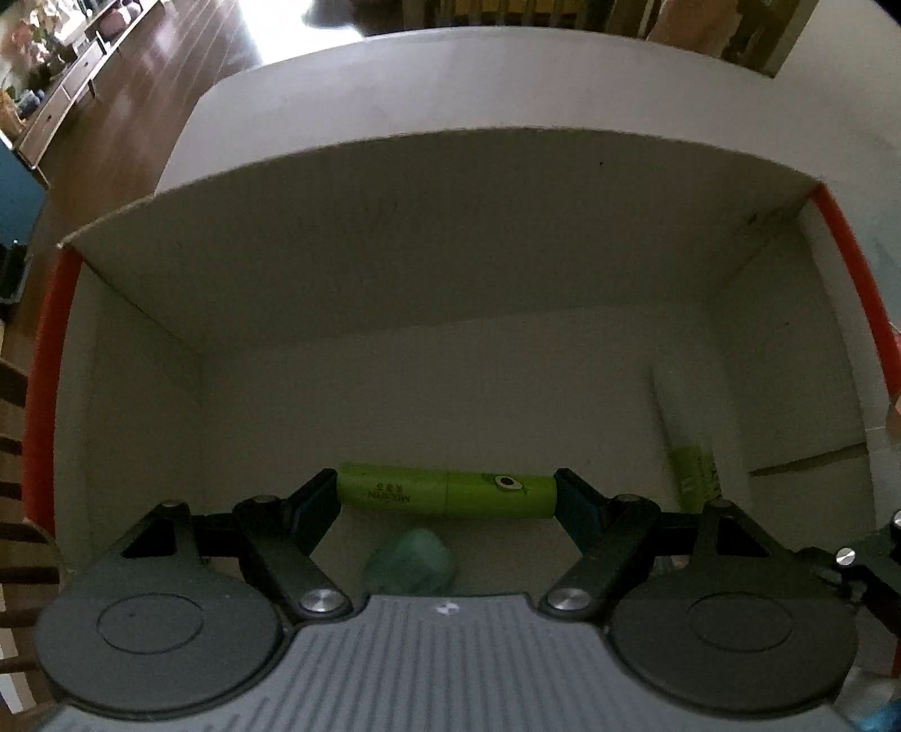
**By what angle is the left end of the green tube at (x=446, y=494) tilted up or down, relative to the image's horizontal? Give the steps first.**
Ends: left (x=336, y=483); right (x=556, y=498)
Result: up by 4°

